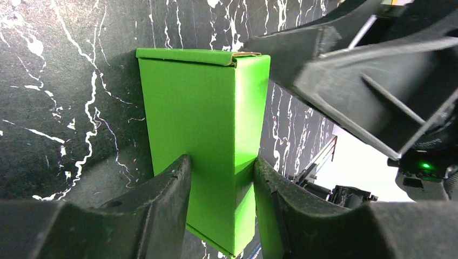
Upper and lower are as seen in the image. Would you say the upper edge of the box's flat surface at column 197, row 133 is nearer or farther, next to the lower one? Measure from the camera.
nearer
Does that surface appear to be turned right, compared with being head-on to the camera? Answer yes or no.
no
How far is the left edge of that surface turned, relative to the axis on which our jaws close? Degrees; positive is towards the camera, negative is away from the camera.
-39
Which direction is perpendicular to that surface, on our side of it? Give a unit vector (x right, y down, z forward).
(-0.61, 0.29, -0.74)
